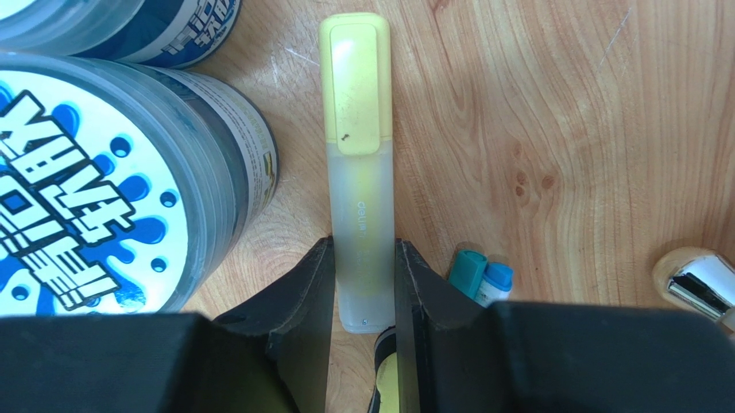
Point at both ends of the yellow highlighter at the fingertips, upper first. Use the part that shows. <354, 13> and <370, 332>
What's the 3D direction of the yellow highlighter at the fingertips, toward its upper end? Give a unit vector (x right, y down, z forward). x=-0.04, y=-0.94, z=-0.33
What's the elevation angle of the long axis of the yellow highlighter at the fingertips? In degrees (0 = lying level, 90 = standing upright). 2 degrees
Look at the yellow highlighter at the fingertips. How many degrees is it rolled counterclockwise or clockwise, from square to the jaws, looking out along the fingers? Counterclockwise by 2 degrees
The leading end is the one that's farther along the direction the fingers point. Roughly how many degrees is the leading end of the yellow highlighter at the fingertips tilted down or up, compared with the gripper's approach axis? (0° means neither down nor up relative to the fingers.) Up by 59 degrees
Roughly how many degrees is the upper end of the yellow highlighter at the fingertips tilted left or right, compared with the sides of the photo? Left by 3 degrees
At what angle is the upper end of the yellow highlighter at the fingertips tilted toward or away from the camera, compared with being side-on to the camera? Toward the camera by 18 degrees
